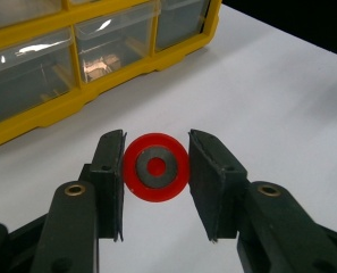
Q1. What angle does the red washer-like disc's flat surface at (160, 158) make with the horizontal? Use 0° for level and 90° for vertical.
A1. 38 degrees.

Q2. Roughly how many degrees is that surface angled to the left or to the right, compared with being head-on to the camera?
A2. 9 degrees right.

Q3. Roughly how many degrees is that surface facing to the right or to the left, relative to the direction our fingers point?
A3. 2 degrees right.

